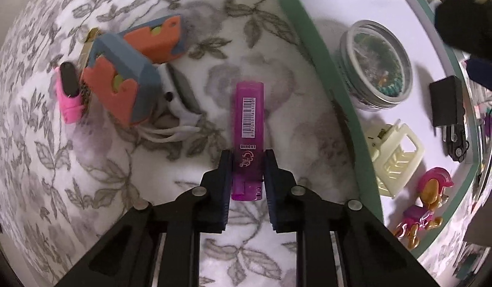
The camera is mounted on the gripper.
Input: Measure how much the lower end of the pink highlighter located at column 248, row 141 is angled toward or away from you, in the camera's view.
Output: 0 degrees.
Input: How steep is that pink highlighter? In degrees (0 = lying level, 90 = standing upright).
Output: 2 degrees.
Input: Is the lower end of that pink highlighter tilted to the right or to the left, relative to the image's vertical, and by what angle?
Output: To the left by 2 degrees.
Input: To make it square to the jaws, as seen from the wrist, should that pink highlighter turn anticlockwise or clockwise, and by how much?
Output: Turn it anticlockwise by 2 degrees.
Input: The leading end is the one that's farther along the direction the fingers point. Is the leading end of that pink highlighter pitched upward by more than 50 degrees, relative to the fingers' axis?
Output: Yep.
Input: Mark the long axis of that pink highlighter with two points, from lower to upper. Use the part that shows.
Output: column 246, row 201 and column 250, row 81
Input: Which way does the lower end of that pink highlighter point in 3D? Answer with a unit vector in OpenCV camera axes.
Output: (-0.03, 1.00, 0.02)
